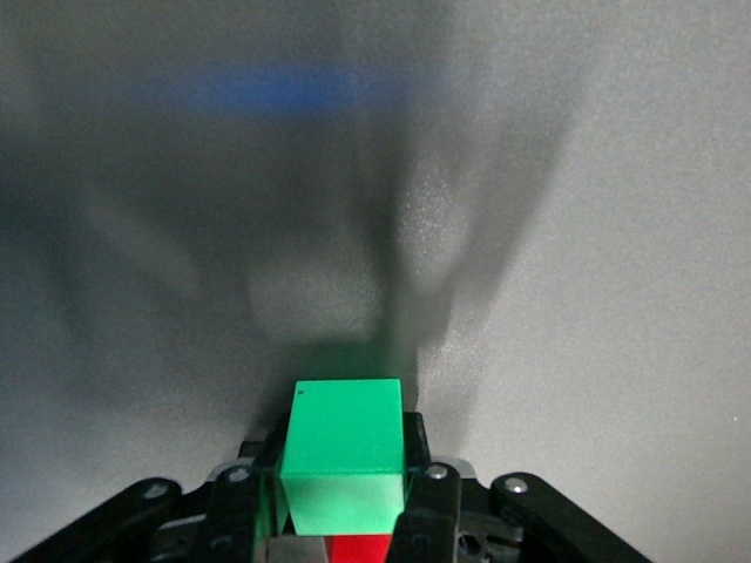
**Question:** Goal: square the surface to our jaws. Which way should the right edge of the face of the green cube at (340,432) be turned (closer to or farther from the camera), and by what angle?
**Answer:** 0 degrees.

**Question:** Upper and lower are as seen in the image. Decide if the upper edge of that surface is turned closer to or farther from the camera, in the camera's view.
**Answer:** Farther.

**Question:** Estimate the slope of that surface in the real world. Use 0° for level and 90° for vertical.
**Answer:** 88 degrees.

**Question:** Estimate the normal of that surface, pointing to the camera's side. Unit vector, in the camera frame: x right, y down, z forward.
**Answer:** [-0.02, -0.84, -0.54]

